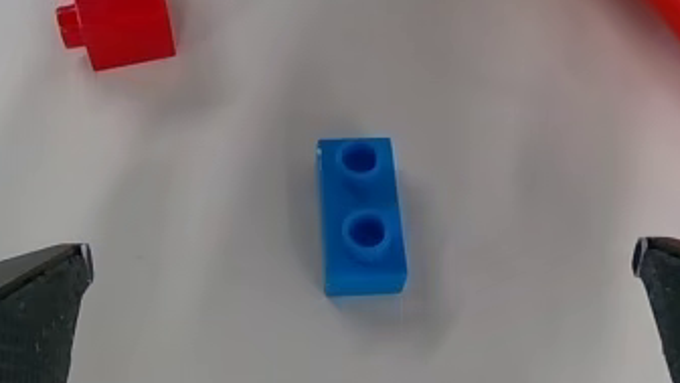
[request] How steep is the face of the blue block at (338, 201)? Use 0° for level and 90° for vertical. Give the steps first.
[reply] Normal (right, down, forward): (0.01, -0.37, -0.93)
Up: (0.06, -0.47, -0.88)
Result: 6°
